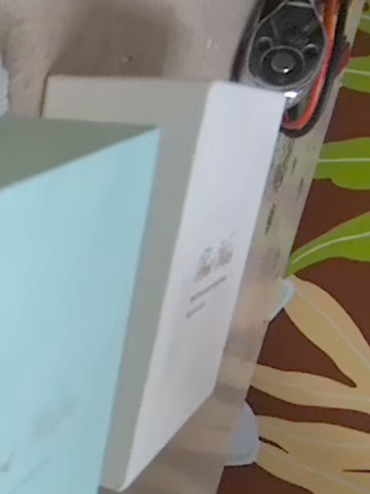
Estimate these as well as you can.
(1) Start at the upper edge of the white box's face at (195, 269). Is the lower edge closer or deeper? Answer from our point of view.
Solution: Deeper.
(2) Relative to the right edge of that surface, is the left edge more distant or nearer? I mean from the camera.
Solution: Nearer.
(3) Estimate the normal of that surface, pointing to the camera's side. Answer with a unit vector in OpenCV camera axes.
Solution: (0.96, 0.19, -0.22)
